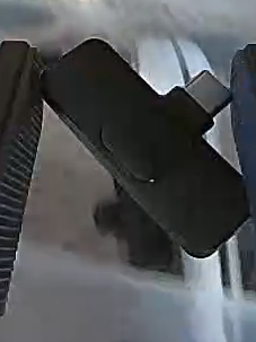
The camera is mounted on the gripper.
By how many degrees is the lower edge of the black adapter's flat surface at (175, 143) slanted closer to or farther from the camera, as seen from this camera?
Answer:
12 degrees closer
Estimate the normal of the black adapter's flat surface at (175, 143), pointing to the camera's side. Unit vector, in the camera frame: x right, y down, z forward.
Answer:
(-0.04, -0.18, -0.98)
